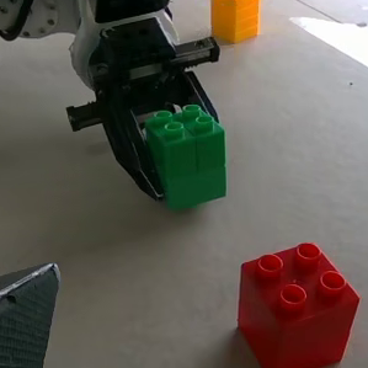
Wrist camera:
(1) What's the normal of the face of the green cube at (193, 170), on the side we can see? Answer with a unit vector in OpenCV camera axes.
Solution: [0.23, 0.49, -0.84]
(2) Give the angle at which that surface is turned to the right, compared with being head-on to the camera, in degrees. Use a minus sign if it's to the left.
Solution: 16
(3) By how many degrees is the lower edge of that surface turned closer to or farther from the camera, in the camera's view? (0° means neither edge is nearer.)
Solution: 29 deg farther
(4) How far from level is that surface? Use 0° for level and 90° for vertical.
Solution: 83 deg
